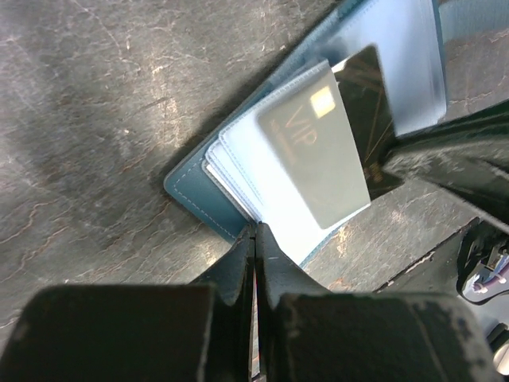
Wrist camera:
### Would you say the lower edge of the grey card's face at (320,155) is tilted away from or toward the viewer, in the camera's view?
Away.

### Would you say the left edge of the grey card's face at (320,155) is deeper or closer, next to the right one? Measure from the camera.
Closer.

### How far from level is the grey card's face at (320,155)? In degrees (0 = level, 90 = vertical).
16°.

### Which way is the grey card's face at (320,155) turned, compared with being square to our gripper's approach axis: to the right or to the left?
Right.

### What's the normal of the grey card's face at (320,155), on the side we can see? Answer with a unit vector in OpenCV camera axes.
[0.30, 0.53, -0.79]

